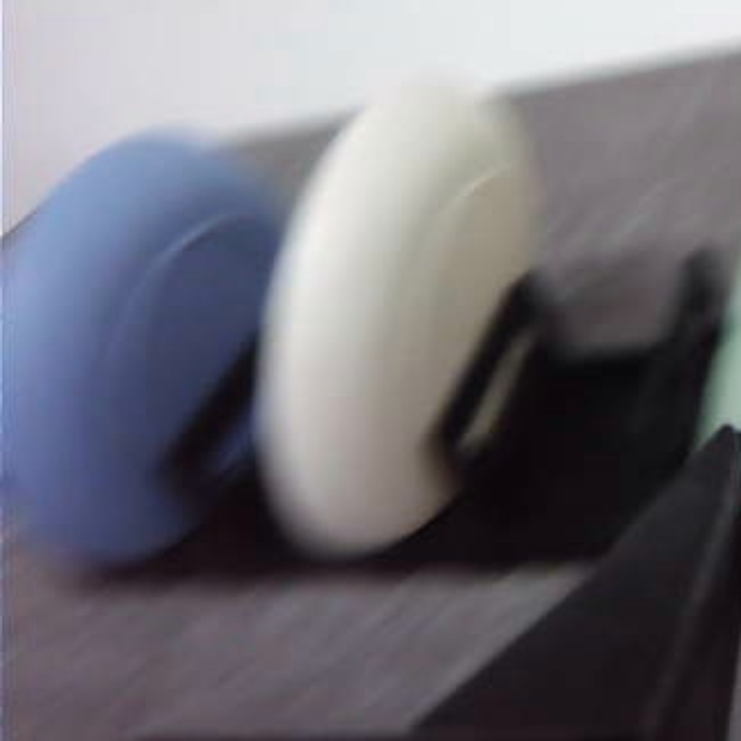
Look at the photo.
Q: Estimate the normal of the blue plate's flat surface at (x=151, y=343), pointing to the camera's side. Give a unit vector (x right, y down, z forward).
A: (0.89, 0.11, -0.45)
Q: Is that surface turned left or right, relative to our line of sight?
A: right
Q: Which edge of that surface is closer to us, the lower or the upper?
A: upper
